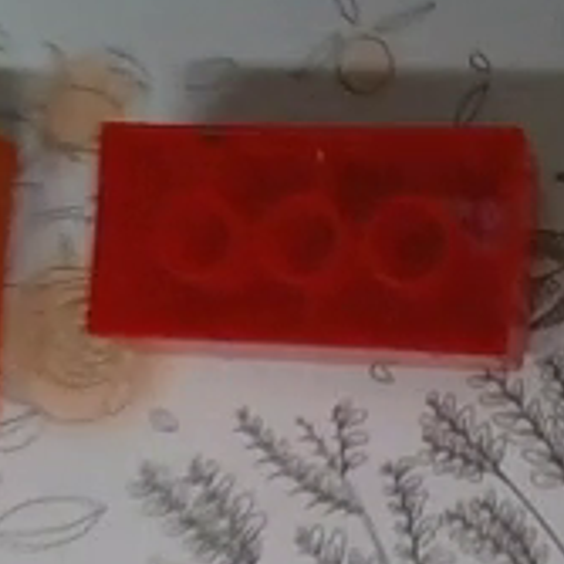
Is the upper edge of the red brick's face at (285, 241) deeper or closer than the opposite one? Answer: Deeper
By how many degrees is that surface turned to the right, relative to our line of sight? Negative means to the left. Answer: -18
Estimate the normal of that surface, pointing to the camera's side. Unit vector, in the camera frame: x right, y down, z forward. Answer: [-0.31, -0.14, -0.94]
